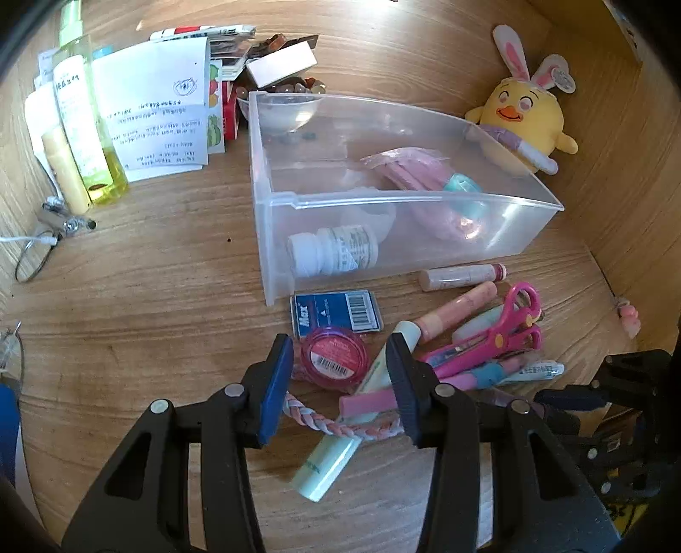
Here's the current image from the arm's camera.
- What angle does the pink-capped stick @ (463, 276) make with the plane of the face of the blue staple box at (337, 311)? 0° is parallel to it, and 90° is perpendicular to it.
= 2°
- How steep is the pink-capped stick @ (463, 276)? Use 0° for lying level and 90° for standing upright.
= 2°
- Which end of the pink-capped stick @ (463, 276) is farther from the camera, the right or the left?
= Right
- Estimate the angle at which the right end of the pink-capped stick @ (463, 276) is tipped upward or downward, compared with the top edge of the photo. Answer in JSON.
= {"direction": "up", "degrees": 8}
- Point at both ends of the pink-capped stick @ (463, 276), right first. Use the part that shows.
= (507, 270) and (419, 282)
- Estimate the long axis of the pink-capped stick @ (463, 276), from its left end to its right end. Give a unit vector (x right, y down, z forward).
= [0.97, -0.10, 0.23]
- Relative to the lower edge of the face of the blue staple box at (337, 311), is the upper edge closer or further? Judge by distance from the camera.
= Further
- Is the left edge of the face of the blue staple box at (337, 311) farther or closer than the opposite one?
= Closer
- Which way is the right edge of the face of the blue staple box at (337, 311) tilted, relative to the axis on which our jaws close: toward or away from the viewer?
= Away
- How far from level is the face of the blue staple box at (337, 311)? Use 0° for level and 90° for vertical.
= 1°
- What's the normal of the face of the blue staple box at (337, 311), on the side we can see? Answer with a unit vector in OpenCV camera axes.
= [0.17, -0.58, -0.79]
